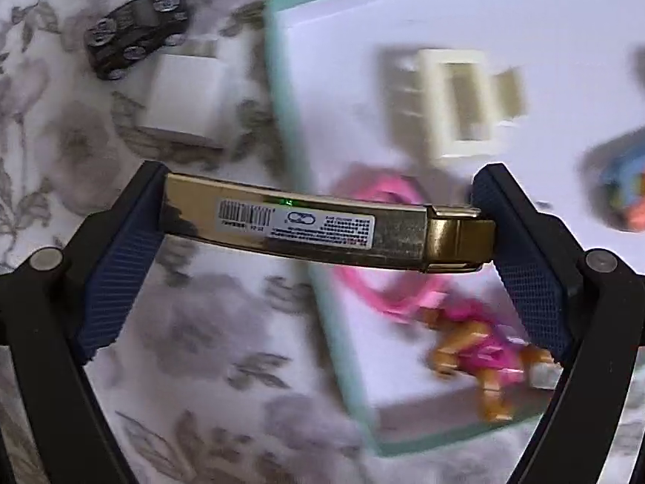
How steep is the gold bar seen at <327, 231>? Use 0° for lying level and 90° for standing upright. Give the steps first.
Ends: left <162, 202>; right <493, 243>
Axis, right to left (right, down, forward): [-0.99, -0.13, 0.07]
Up: [-0.16, 0.01, -0.99]
Result: 5 degrees
